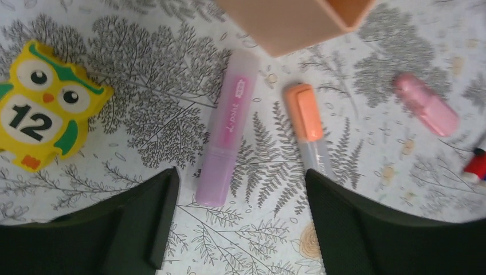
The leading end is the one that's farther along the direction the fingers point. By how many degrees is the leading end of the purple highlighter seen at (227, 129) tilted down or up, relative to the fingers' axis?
up by 42°
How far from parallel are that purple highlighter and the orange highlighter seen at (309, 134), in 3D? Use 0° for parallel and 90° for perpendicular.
38°
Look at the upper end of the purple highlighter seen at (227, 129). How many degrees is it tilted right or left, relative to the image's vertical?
right by 14°
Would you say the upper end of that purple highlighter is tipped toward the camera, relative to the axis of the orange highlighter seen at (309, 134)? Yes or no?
no
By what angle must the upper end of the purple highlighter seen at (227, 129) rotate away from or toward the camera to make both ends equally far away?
turn it away from the camera by 1°
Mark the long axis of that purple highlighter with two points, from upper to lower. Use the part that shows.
(247, 51) and (208, 206)
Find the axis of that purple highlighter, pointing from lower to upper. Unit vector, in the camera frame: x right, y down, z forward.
(0.24, -0.97, -0.03)
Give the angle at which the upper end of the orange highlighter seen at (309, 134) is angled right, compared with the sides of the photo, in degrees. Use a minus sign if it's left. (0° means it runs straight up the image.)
-17
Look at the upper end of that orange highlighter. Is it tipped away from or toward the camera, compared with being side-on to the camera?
toward the camera
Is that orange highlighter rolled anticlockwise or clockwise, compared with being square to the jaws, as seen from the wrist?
anticlockwise
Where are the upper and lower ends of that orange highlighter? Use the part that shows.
(294, 85) and (324, 183)
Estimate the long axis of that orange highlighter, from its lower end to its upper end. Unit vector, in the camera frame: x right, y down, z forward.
(-0.36, -0.89, -0.29)
